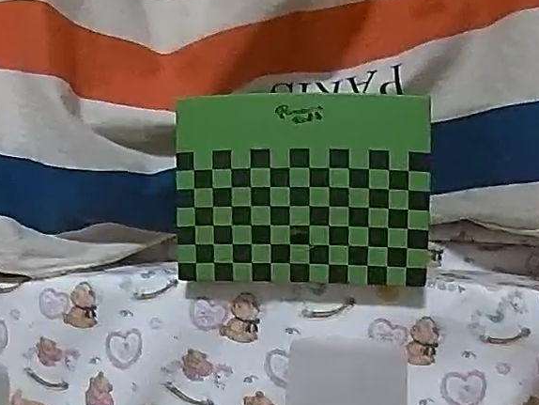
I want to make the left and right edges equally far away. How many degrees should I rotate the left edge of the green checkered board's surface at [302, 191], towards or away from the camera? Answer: Turn it 5° towards the camera.
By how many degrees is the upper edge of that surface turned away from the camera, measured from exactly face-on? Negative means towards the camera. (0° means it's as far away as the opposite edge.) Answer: 0
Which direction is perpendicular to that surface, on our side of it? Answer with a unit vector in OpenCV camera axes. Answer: (-0.14, 0.02, -0.99)
